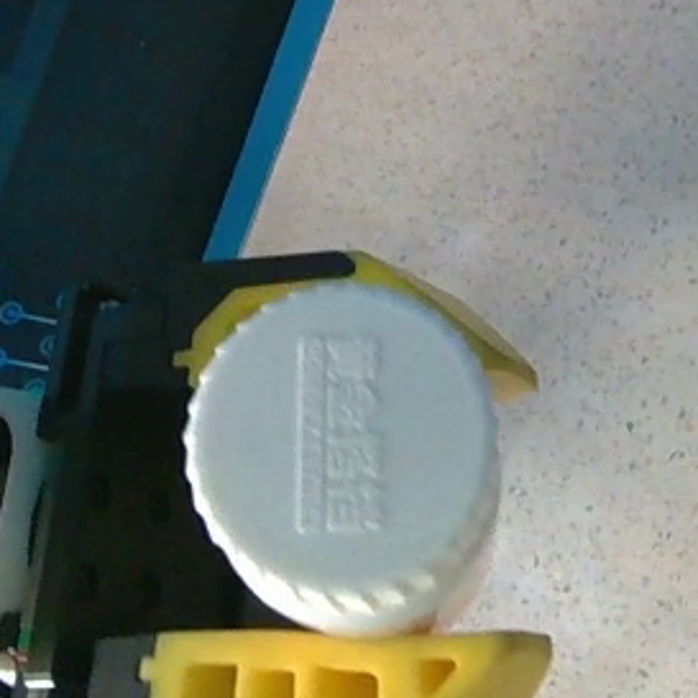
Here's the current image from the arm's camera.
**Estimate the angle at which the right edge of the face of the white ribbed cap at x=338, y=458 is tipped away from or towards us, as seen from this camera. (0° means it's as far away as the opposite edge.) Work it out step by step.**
Normal (right, down, forward): (-0.09, -0.28, -0.96)
Result: towards by 6°

